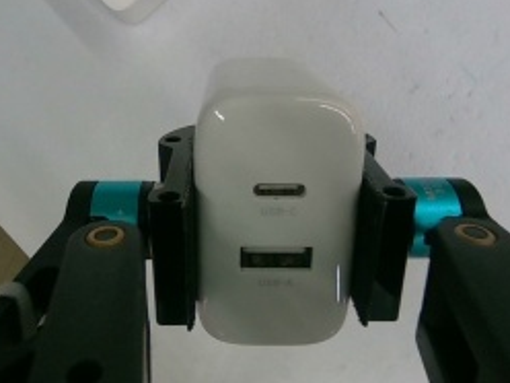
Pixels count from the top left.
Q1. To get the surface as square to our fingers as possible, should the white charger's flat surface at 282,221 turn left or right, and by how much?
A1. turn it 2 degrees right

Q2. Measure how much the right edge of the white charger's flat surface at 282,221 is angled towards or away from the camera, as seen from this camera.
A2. 7 degrees away from the camera

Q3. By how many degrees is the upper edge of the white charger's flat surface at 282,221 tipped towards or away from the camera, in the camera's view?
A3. 26 degrees towards the camera

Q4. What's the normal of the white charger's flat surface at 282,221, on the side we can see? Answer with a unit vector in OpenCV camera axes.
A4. [0.06, 0.38, -0.92]

